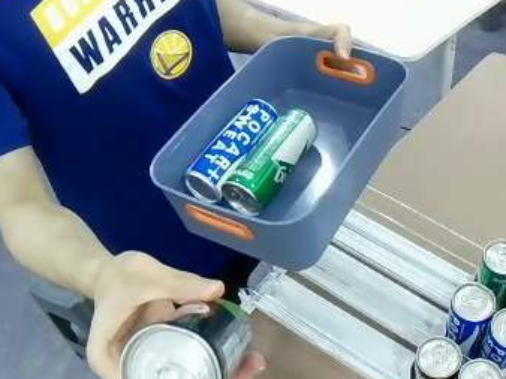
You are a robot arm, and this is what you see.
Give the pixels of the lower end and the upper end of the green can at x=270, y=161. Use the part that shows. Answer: x=232, y=207 and x=309, y=116
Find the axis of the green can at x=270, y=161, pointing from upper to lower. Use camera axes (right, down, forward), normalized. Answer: [-0.58, 0.71, -0.41]
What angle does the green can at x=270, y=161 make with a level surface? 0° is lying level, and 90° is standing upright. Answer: 1 degree
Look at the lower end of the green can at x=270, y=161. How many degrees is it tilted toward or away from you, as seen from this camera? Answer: 28 degrees toward me
